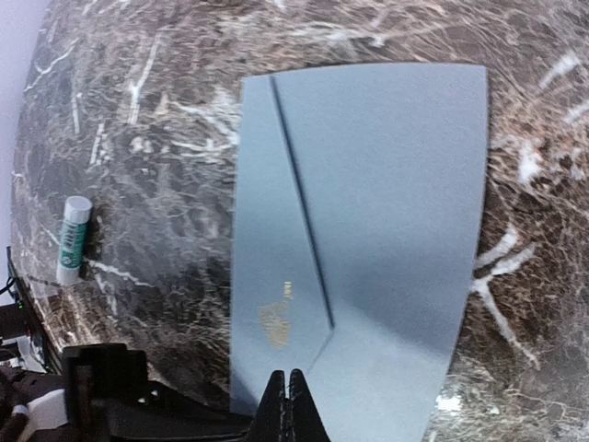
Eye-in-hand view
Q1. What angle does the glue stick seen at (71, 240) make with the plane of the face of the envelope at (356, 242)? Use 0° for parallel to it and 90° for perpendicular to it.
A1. 0 degrees

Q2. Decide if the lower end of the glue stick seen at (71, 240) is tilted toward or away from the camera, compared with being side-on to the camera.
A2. Away from the camera

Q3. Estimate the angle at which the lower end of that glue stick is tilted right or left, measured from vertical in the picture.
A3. Left by 8 degrees

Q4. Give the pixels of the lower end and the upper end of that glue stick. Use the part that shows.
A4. (66, 285) and (79, 196)

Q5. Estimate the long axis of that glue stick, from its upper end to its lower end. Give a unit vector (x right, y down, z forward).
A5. x=-0.45, y=0.84, z=0.30

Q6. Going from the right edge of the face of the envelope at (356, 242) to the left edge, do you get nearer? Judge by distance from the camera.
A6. Nope

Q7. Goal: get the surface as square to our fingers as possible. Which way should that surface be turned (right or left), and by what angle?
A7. Turn it right by 32 degrees

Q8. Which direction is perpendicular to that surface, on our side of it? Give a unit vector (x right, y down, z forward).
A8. x=-0.49, y=0.05, z=-0.87

